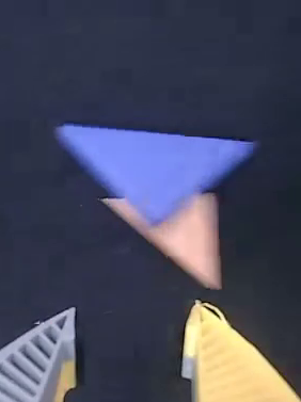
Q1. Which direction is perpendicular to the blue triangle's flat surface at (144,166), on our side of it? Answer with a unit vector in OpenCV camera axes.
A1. (0.06, 0.05, -1.00)

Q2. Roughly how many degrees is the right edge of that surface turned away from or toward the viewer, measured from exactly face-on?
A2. Away from the viewer by 3°

